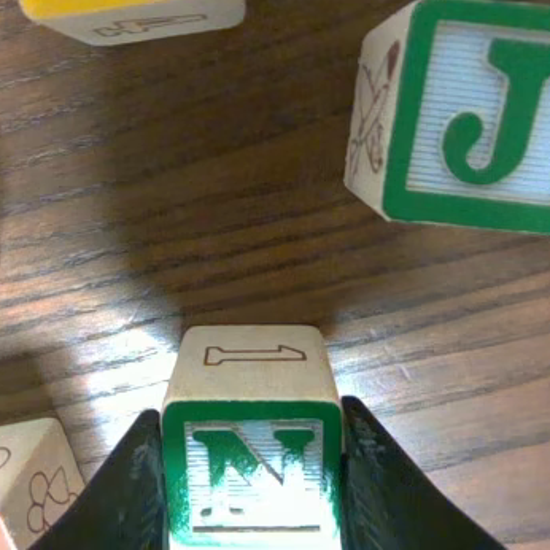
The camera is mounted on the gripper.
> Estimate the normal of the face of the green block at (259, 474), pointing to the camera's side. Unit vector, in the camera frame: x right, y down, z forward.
[0.06, 0.18, -0.98]
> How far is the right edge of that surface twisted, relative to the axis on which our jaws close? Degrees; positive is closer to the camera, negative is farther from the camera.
0
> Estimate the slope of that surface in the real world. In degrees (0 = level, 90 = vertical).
6 deg.
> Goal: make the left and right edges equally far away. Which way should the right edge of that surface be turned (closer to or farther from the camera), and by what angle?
Turn it closer to the camera by 2 deg.
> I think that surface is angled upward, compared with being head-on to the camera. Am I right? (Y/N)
N
